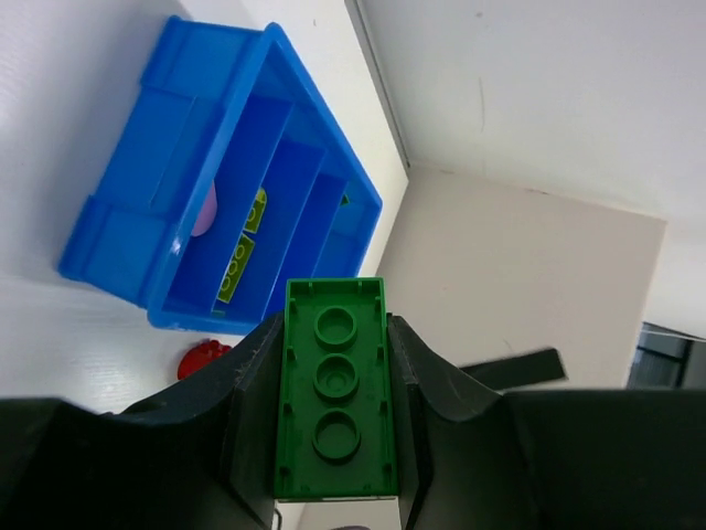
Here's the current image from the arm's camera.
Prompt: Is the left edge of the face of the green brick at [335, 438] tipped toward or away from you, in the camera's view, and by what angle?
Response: Away by 3 degrees

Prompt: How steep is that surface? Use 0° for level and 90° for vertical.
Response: 87 degrees

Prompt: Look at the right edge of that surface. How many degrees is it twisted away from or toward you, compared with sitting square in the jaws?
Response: Toward by 1 degree

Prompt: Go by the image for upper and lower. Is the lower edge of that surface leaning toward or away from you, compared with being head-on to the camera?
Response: Toward

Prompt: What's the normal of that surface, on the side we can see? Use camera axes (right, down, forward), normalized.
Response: x=-0.02, y=-0.59, z=-0.81

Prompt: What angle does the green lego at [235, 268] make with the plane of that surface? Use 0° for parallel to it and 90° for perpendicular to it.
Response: 24 degrees

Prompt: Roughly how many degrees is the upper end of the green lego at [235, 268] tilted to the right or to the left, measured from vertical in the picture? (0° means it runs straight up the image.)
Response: Right by 23 degrees

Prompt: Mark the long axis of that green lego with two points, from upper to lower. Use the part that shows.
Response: [249, 236] and [222, 301]

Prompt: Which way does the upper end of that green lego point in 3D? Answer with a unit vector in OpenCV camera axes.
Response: x=0.35, y=-0.93, z=0.16

